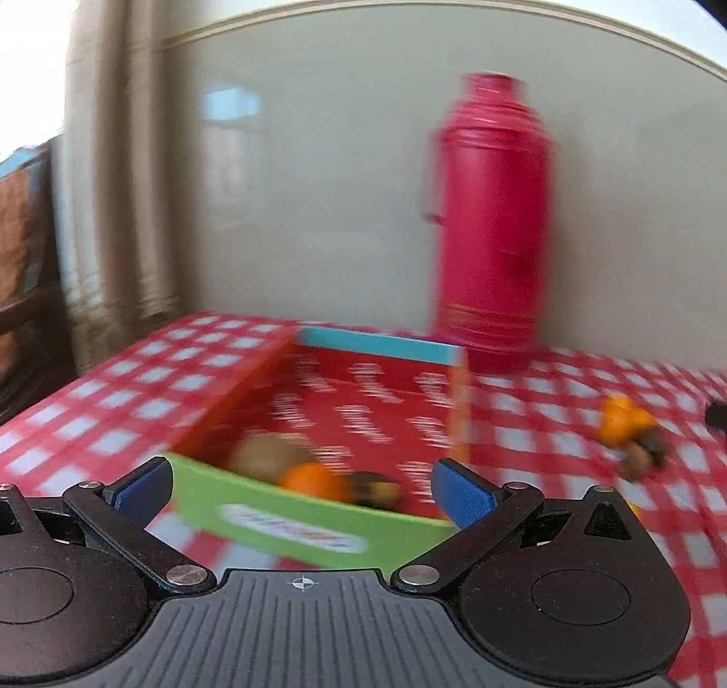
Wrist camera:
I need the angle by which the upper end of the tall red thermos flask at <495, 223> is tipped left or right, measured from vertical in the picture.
Right by 3°
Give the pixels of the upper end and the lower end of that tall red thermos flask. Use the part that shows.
<492, 73> and <479, 373>
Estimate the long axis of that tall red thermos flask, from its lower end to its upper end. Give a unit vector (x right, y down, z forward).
(0.04, -0.94, -0.35)
